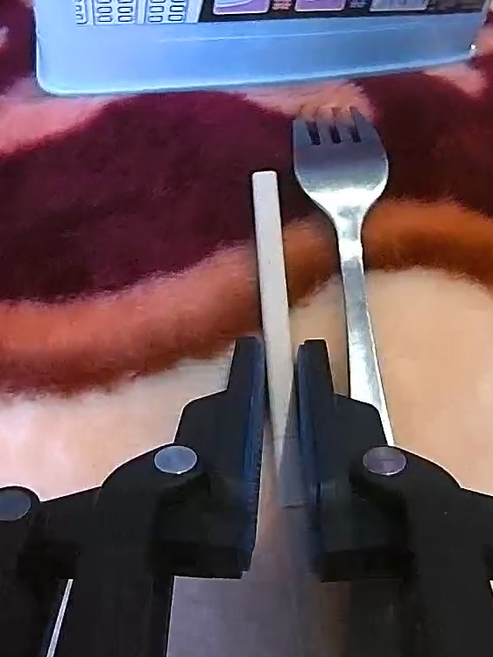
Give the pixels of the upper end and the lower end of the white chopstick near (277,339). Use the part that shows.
(265,171) and (290,507)

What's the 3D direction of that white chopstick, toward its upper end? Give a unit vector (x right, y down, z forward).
[-0.04, -0.92, 0.39]

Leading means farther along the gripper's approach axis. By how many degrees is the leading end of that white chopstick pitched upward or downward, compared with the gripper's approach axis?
Up by 40 degrees

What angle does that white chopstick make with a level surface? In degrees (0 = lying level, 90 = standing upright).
2 degrees

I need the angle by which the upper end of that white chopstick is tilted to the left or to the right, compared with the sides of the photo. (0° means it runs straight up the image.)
Left by 4 degrees

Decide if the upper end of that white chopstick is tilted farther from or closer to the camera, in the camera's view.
Farther

